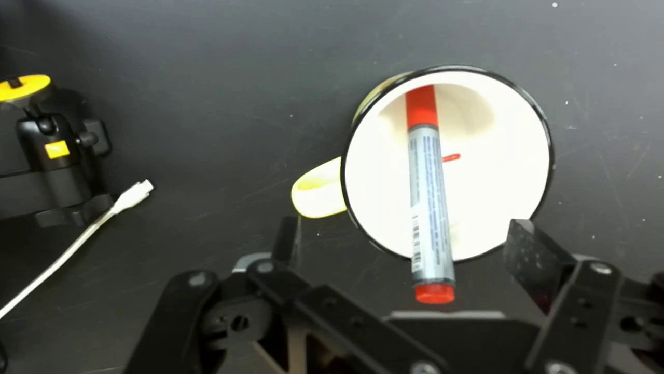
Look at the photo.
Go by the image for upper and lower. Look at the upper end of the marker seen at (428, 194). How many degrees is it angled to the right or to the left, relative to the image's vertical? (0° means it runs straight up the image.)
4 deg to the left
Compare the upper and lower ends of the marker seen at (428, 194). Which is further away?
The upper end
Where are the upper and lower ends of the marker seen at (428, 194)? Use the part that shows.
(420, 86) and (435, 303)
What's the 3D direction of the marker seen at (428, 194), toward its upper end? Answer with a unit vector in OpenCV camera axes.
[0.06, -0.87, 0.49]
